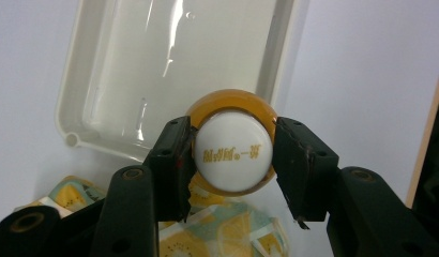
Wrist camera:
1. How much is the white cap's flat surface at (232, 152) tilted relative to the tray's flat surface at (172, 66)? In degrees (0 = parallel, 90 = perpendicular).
3°
